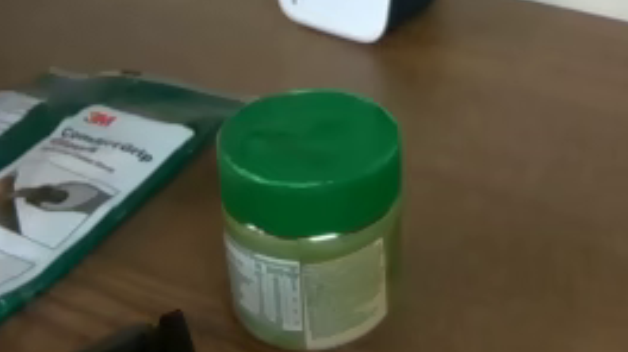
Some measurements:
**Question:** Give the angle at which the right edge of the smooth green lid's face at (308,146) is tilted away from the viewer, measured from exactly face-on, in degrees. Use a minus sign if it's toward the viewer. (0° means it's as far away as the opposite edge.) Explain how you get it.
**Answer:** Normal (right, down, forward): (-0.04, -0.78, -0.63)
Result: -4

